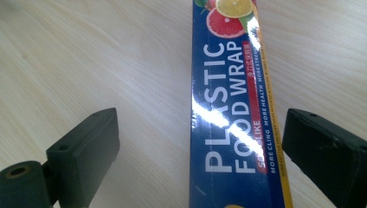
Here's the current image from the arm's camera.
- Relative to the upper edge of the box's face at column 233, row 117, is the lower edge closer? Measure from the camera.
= yes
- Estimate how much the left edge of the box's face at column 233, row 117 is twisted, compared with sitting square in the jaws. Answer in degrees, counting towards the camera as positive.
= -7
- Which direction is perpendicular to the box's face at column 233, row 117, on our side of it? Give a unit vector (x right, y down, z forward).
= (-0.11, -0.40, -0.91)
